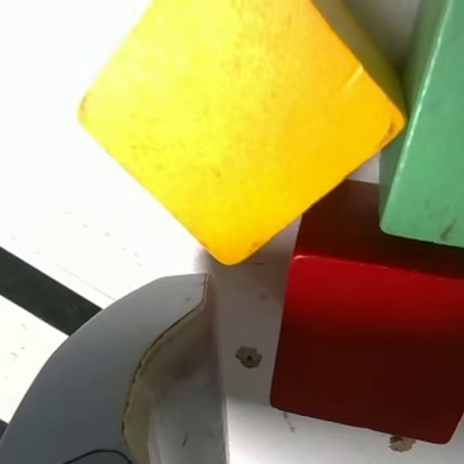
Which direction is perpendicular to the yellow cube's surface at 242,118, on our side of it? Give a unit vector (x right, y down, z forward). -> x=-0.20, y=0.39, z=-0.90
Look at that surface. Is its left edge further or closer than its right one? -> further
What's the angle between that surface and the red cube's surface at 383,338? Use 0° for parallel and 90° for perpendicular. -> 2 deg
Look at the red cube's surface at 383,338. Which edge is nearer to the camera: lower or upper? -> the upper edge
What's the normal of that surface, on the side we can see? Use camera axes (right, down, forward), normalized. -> x=-0.22, y=0.36, z=-0.91
